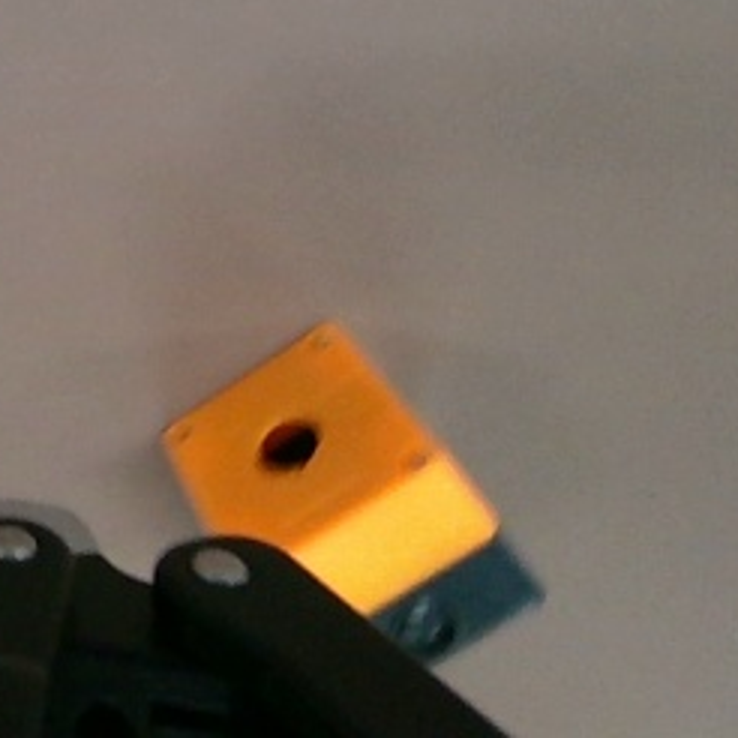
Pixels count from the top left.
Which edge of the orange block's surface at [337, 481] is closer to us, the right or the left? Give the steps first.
Normal (right, down, forward): (-0.43, -0.60, -0.67)
Result: Right
